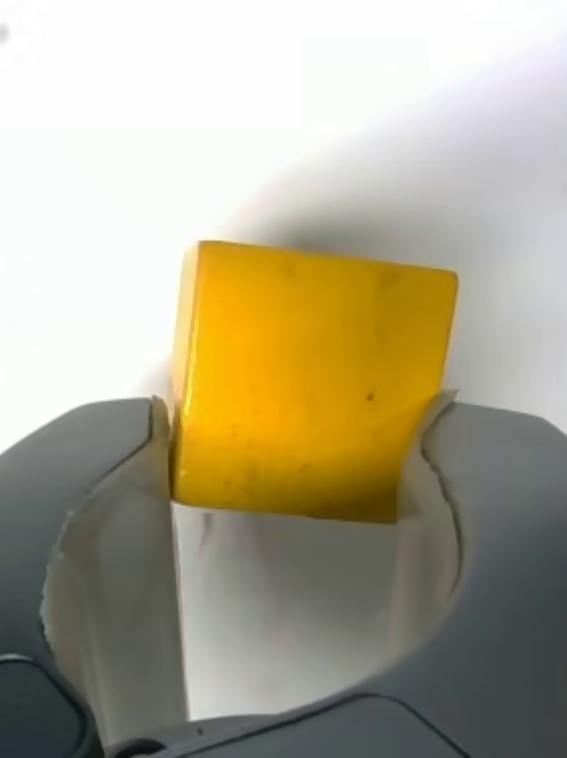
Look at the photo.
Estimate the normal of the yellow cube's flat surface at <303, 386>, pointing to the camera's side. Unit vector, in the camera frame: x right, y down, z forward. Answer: [0.08, 0.04, -1.00]
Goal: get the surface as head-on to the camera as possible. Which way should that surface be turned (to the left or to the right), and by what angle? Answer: turn it left by 6°
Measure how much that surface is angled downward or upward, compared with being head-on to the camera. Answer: down by 3°
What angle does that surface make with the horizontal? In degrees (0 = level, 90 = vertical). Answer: 8°
